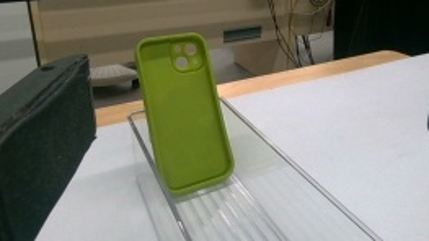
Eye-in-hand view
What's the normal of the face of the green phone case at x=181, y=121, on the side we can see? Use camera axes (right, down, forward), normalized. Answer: (0.30, -0.06, -0.95)
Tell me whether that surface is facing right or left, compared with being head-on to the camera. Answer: right
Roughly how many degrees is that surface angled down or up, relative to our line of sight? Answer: 3° up
